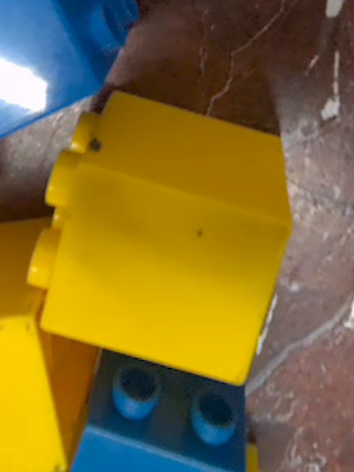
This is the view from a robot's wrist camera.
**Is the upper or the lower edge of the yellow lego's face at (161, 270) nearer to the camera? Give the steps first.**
Normal (right, down, forward): [-0.09, 0.53, -0.84]
Result: The upper edge

